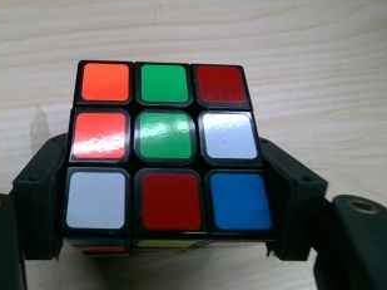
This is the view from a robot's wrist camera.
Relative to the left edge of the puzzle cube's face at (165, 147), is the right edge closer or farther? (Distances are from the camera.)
farther
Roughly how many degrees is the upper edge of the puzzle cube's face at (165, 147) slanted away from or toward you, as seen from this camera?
25 degrees away from me
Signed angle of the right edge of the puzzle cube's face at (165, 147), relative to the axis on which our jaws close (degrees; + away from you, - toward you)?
2
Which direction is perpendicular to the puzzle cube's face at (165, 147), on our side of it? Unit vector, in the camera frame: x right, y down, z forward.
x=0.23, y=-0.42, z=-0.88
